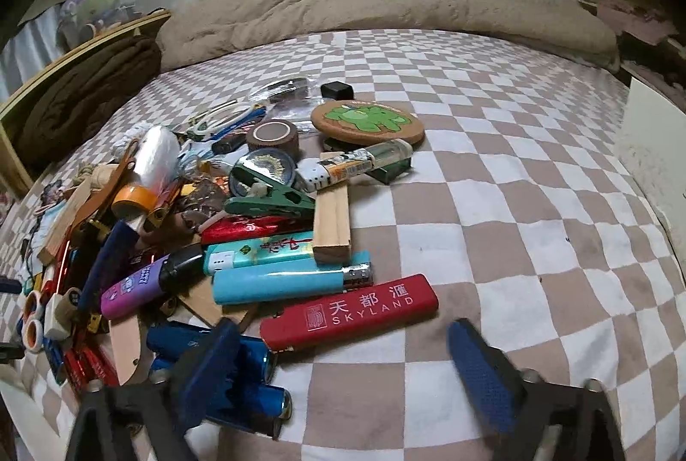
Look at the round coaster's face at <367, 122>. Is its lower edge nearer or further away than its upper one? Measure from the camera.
Nearer
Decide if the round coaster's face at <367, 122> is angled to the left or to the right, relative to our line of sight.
Right
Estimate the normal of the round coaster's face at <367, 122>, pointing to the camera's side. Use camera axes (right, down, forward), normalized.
x=0.08, y=-0.71, z=-0.70
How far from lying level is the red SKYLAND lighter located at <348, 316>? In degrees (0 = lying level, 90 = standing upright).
4°
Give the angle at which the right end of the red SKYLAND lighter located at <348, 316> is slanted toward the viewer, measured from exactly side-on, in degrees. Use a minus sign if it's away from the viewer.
-4
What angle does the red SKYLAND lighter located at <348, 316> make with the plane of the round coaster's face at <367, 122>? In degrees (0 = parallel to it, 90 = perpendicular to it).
8°
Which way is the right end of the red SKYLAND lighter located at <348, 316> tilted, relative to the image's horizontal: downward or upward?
Up
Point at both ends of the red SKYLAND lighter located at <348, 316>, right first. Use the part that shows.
<435, 291> and <260, 335>
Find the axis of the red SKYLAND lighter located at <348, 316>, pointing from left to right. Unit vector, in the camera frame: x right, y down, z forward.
x=0.97, y=-0.21, z=0.12
